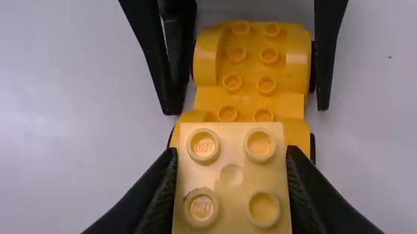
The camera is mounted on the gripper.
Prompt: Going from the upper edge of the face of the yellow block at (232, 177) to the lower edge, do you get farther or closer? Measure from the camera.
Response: Closer

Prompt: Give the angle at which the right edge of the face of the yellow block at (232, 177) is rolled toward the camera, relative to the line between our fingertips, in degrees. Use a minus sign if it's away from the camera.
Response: 2

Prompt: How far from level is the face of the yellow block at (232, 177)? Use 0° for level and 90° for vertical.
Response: 6°

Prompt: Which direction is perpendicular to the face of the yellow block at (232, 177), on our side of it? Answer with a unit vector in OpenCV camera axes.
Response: x=-0.11, y=-0.36, z=-0.93

